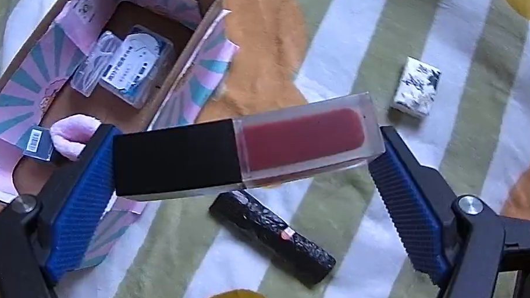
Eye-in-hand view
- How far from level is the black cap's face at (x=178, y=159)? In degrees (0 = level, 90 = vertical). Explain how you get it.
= Normal (right, down, forward): x=-0.08, y=-0.16, z=-0.98
Up: x=0.02, y=-0.10, z=-0.99
Result: 6 deg
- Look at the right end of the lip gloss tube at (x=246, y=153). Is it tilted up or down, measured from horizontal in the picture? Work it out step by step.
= Ends: right (x=378, y=122); left (x=113, y=173)
Result: Up
